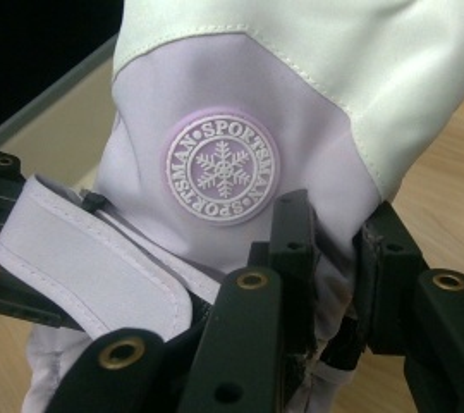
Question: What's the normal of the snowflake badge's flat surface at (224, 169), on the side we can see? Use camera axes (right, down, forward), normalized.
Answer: x=-0.14, y=0.32, z=-0.94

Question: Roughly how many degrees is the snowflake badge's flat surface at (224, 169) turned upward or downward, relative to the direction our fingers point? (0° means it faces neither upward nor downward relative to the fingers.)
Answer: 0°.

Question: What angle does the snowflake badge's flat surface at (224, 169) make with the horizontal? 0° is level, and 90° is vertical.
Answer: 54°.

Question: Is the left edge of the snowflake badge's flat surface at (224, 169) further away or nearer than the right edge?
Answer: Further away.

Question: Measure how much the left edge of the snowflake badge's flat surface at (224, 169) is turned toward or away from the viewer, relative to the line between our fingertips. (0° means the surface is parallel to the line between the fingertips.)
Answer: 0°.

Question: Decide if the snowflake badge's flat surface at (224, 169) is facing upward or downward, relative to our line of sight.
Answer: Downward.

